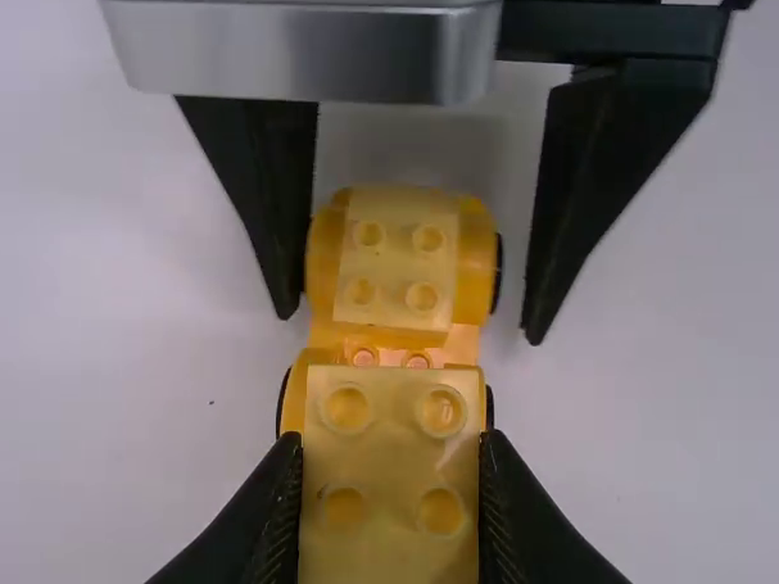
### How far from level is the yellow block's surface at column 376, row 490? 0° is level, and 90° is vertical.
2°.

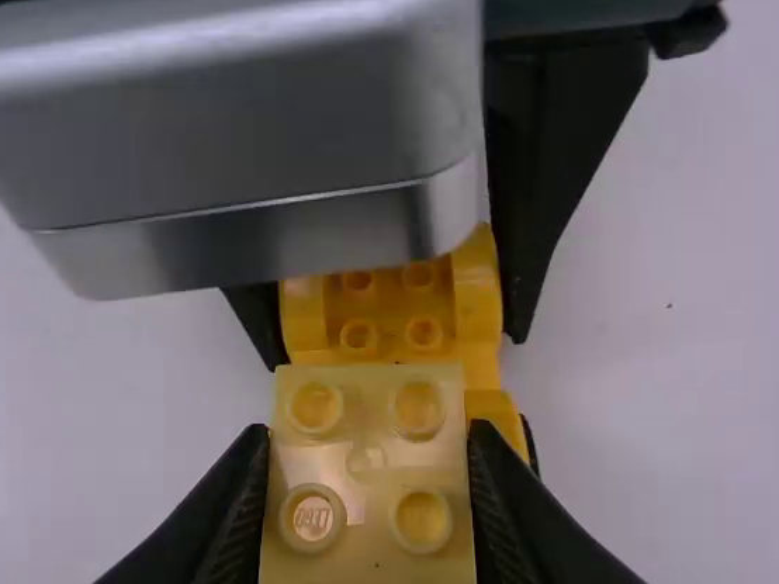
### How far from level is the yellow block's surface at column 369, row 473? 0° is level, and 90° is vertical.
2°.

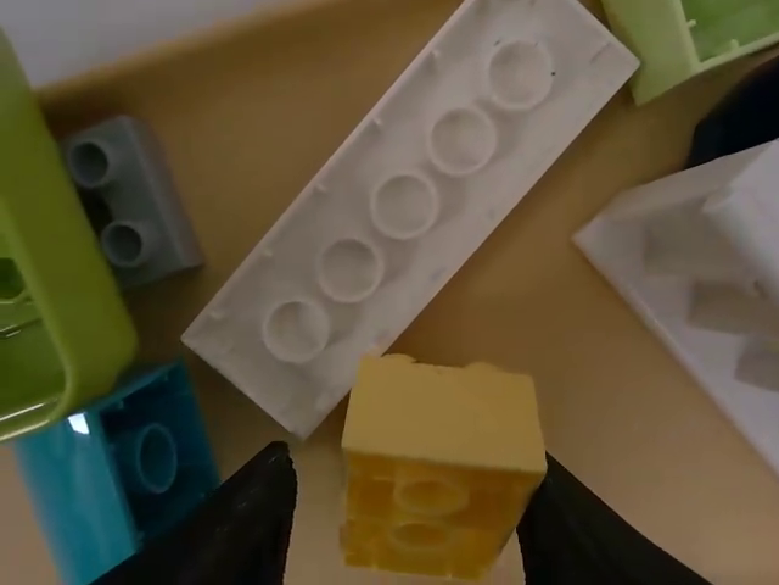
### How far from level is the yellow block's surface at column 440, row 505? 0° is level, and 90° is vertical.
29°.

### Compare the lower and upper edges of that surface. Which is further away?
The lower edge.

